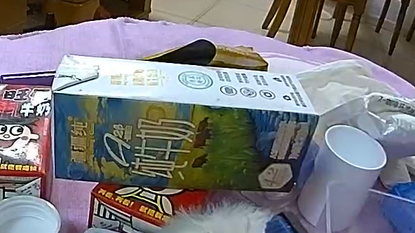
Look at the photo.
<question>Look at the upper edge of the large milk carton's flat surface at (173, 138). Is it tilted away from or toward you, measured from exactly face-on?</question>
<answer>Toward me.</answer>
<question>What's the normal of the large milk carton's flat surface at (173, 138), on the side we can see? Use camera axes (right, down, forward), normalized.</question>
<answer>[0.12, 0.45, -0.89]</answer>
